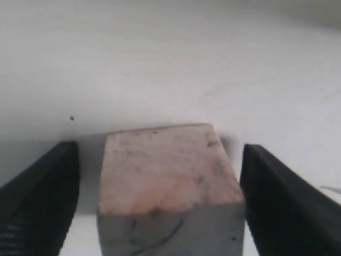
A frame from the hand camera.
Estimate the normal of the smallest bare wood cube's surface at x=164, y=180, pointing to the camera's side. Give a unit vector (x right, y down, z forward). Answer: x=-0.04, y=-0.84, z=-0.54
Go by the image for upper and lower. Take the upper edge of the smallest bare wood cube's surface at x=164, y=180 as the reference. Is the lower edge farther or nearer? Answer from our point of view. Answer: Nearer
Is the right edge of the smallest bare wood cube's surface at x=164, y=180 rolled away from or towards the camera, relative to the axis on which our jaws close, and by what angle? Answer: 4 deg towards
